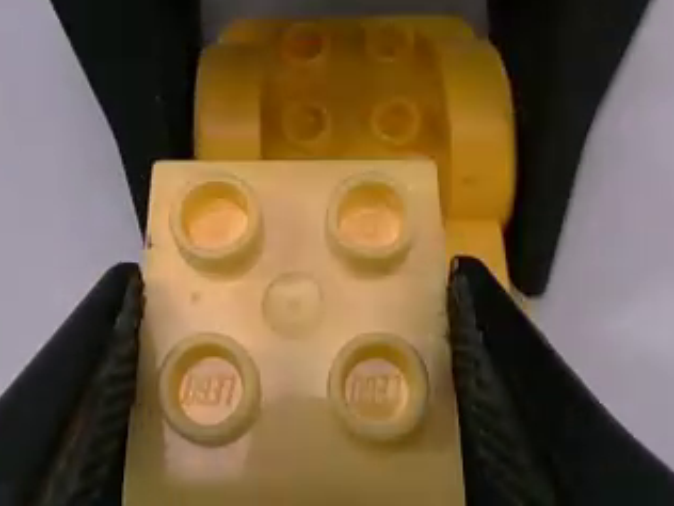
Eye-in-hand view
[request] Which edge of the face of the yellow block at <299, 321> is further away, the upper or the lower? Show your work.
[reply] Normal (right, down, forward): [0.02, -0.25, -0.97]
Result: upper
